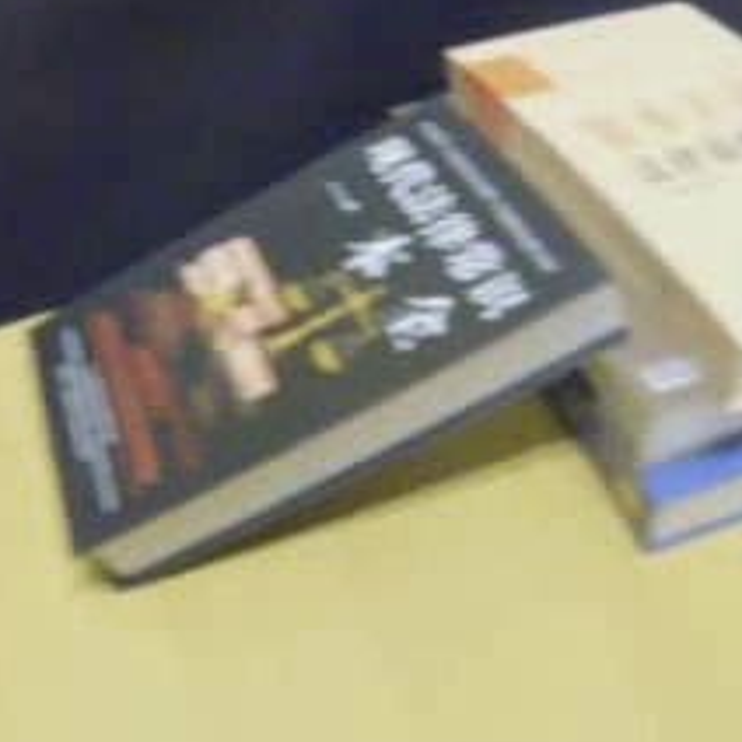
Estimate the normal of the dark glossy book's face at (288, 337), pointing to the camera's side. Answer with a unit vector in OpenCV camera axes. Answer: (-0.35, -0.54, -0.77)
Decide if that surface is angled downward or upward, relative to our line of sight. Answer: Up
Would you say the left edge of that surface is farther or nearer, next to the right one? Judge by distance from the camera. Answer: Farther
